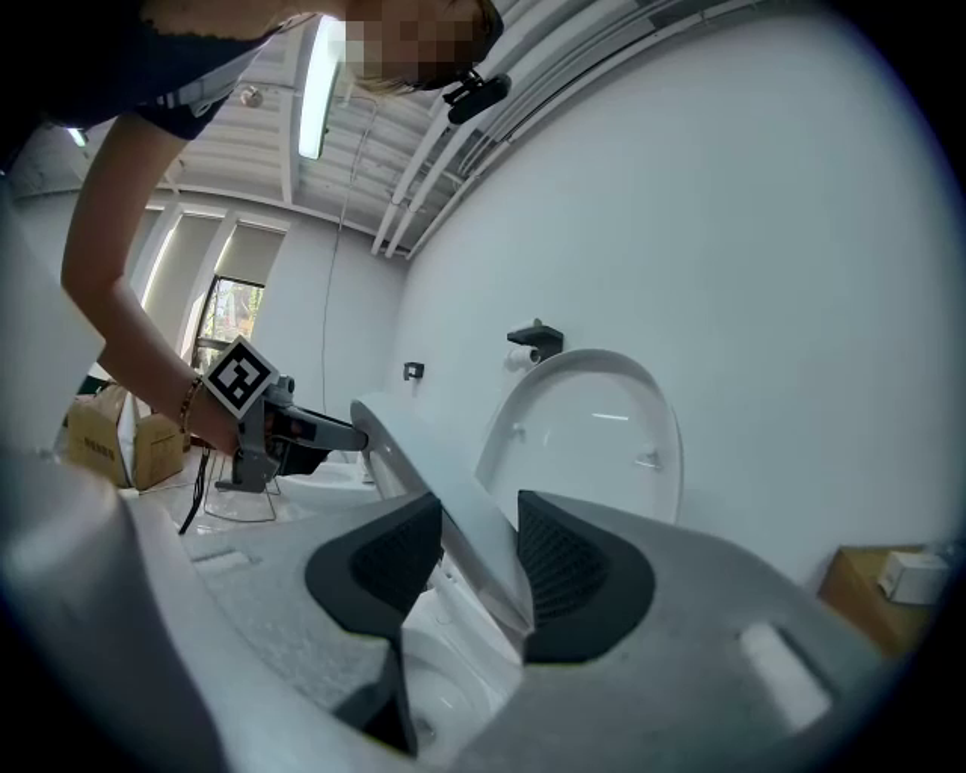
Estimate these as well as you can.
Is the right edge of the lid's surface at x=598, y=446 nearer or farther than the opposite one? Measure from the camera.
nearer

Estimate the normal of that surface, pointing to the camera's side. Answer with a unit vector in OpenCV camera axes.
(-0.73, -0.30, -0.61)

